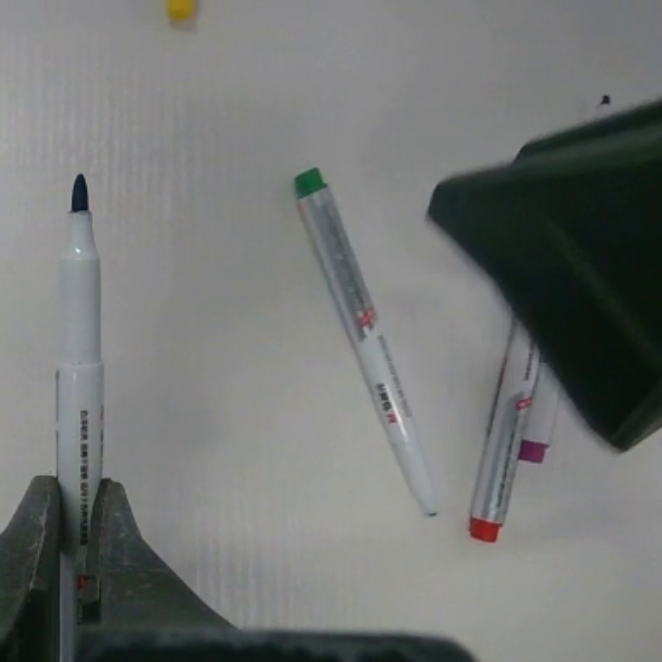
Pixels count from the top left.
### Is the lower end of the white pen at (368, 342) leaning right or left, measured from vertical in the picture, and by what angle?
right by 21°

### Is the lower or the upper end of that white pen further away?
the lower end

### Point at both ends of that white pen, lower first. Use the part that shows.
(432, 514) and (303, 173)

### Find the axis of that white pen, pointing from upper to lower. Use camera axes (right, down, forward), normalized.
x=0.36, y=0.92, z=0.14

